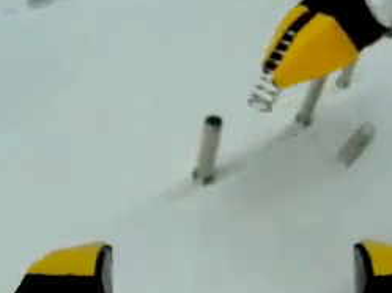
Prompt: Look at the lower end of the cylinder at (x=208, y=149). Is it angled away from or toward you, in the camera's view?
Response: Away from me

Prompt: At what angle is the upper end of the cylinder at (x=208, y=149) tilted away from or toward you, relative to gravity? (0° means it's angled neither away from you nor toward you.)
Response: 1° toward me

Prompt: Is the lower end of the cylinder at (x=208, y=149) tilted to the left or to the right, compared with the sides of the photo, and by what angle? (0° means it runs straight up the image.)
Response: 9° to the left

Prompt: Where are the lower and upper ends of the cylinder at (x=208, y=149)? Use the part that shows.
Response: (x=202, y=183) and (x=214, y=115)

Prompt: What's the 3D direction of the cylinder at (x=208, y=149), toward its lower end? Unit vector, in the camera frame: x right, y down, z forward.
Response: x=-0.08, y=0.66, z=0.75

